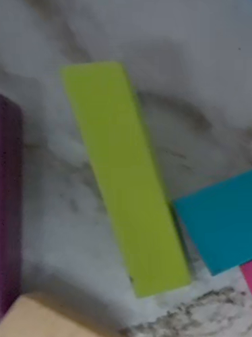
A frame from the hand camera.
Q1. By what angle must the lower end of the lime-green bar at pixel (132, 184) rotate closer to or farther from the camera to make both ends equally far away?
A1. Turn it 6° farther from the camera.

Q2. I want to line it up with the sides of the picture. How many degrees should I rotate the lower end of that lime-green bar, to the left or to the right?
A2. Turn it 18° left.

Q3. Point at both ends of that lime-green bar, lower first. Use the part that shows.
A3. (166, 291) and (93, 62)

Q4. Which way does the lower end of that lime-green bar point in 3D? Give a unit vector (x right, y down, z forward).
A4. x=0.22, y=0.97, z=-0.13

